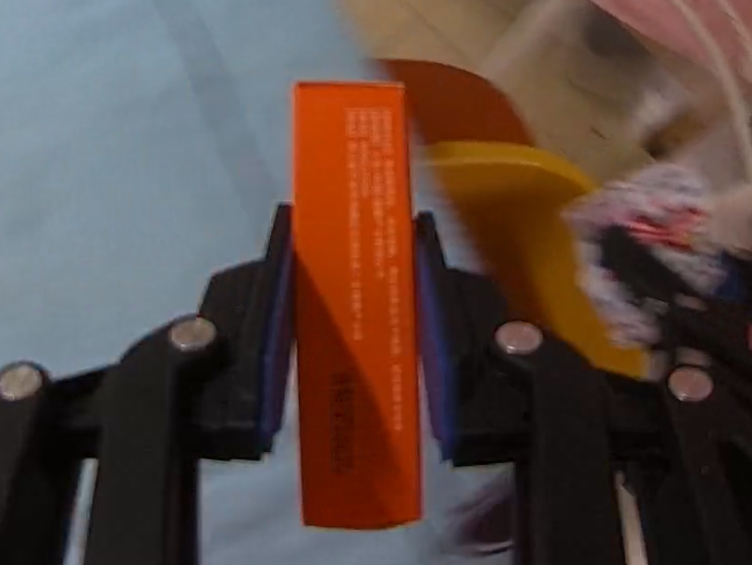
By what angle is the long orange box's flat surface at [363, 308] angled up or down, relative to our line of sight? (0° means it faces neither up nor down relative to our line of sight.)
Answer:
1 degree up.
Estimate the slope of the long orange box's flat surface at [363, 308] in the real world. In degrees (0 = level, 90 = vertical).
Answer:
16 degrees.
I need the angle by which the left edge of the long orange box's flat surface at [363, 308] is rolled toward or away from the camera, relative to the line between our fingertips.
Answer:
2 degrees toward the camera.
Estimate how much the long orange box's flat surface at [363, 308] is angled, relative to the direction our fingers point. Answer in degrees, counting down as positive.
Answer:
-37
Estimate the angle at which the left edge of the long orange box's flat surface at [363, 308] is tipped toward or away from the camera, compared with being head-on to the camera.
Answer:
4 degrees toward the camera.
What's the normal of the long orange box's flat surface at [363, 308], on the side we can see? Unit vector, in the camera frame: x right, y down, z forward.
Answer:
[0.09, -0.06, -0.99]
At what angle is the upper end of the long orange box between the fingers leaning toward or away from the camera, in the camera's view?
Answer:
1 degree away from the camera.
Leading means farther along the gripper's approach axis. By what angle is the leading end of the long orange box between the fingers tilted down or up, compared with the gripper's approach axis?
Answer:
53 degrees up.
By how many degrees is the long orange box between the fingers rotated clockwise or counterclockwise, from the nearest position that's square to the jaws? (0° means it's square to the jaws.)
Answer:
1 degree counterclockwise.
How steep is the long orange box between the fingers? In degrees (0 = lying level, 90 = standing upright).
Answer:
8 degrees.
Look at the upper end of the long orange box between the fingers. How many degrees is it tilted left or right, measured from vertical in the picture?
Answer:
1 degree left.
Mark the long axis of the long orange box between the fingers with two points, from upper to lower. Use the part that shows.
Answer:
[350, 82] and [360, 529]
